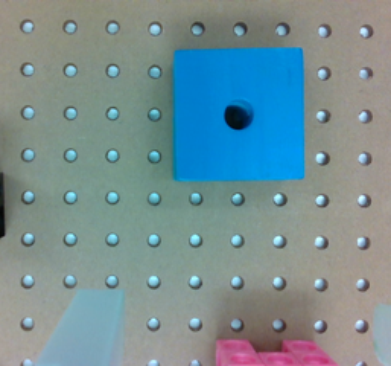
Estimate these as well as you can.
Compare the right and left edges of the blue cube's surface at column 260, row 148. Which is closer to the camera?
The left edge.
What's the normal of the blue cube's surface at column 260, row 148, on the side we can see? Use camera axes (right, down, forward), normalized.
(0.11, 0.01, -0.99)
